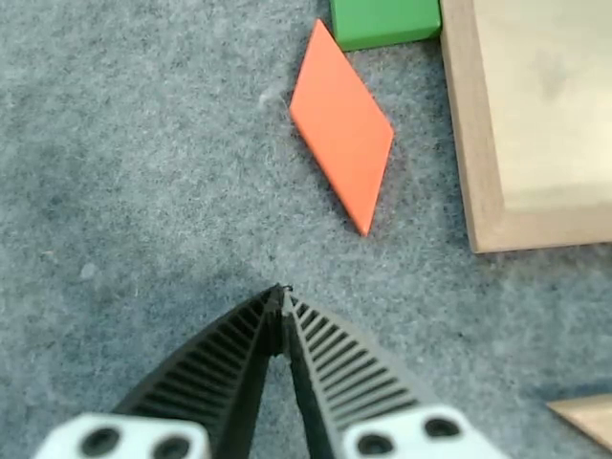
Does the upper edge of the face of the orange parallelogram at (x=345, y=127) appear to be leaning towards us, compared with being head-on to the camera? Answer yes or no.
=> No
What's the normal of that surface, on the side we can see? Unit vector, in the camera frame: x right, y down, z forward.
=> x=-0.10, y=-0.16, z=-0.98
